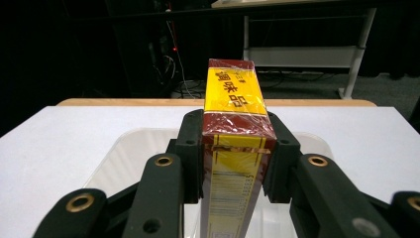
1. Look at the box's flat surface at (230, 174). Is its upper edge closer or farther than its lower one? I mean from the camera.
closer
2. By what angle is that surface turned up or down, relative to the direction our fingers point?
17° down
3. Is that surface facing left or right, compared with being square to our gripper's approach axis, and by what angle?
1° left
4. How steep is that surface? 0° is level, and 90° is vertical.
90°
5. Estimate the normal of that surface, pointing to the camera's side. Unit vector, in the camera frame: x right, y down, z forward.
x=-0.02, y=0.57, z=-0.82
